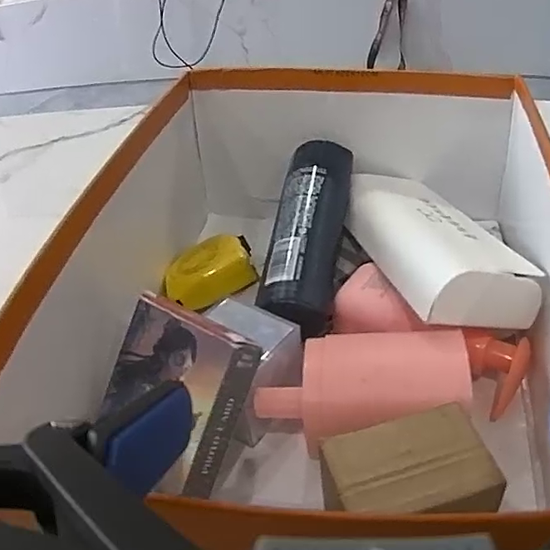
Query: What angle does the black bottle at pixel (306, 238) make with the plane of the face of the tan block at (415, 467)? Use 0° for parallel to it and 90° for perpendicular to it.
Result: 12 degrees
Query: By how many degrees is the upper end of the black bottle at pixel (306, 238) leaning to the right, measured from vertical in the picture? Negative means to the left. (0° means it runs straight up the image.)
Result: 11
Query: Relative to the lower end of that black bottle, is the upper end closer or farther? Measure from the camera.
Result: farther
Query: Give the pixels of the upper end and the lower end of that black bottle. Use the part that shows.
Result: (327, 140) and (287, 337)
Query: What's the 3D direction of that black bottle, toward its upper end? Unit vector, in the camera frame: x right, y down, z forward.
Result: x=0.18, y=-0.75, z=0.63
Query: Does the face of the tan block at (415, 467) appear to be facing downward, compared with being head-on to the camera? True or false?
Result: false
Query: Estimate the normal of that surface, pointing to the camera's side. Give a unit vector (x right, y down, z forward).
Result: x=-0.08, y=-0.79, z=-0.60
